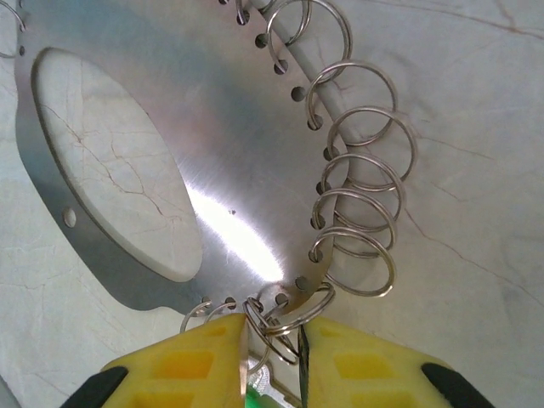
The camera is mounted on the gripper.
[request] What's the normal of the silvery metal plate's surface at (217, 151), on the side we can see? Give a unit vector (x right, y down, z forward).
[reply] [-0.46, 0.16, -0.87]
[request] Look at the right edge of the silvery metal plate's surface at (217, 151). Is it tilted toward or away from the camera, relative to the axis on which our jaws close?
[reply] Toward
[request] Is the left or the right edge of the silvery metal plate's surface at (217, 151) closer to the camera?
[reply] Right
